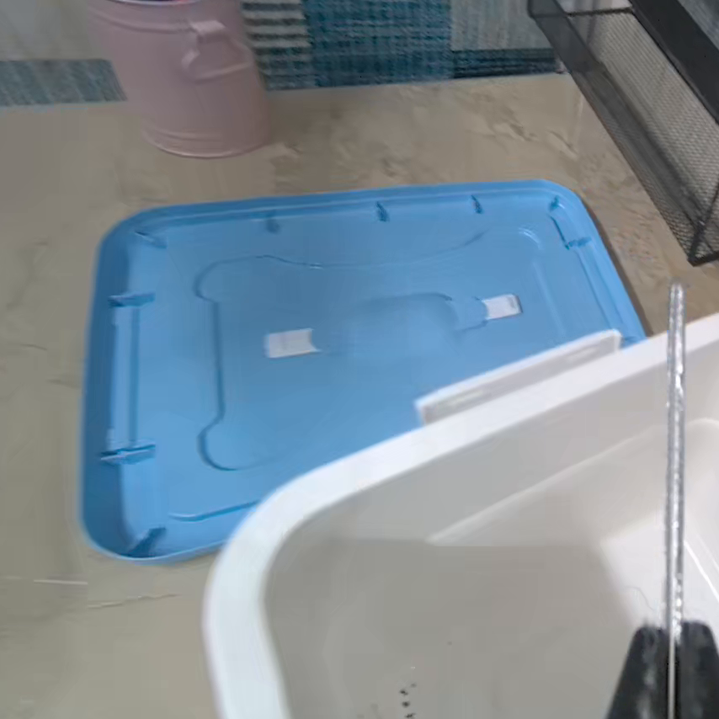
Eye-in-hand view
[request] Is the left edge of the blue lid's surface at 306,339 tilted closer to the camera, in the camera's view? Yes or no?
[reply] No.
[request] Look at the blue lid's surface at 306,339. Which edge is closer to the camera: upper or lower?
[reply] Lower.
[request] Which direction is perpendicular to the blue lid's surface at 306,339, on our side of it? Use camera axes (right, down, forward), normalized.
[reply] x=-0.13, y=-0.58, z=-0.81
